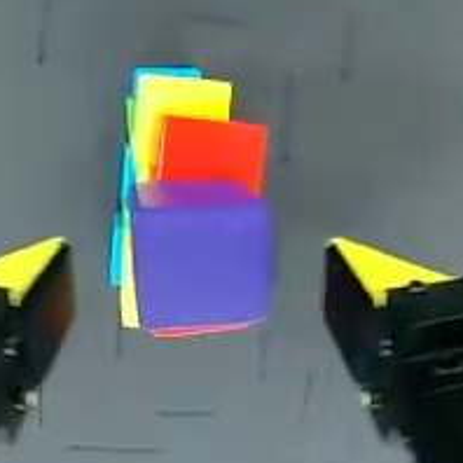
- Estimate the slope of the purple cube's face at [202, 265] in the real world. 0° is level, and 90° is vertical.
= 4 degrees
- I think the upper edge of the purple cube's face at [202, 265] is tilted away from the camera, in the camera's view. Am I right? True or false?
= false
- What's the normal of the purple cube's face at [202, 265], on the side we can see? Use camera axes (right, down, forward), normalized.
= x=0.14, y=0.27, z=-0.95
